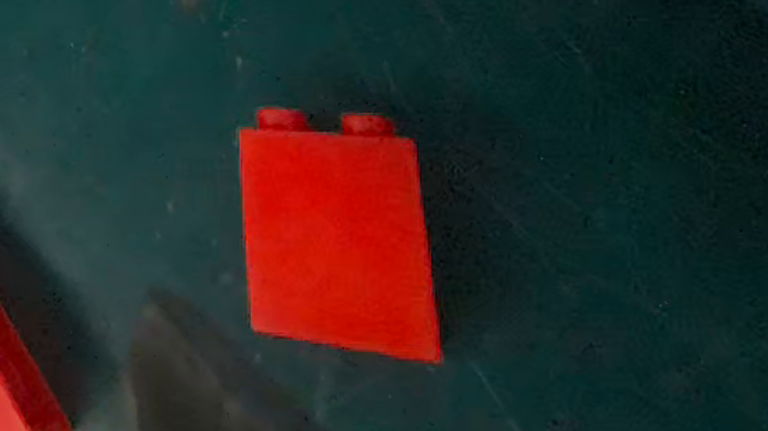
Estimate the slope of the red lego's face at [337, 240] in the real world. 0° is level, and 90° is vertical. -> 3°
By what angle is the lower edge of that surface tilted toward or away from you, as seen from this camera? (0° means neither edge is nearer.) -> Toward by 1°
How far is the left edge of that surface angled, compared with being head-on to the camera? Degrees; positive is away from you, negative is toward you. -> 5
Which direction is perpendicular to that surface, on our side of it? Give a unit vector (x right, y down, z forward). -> [-0.05, -0.04, -1.00]
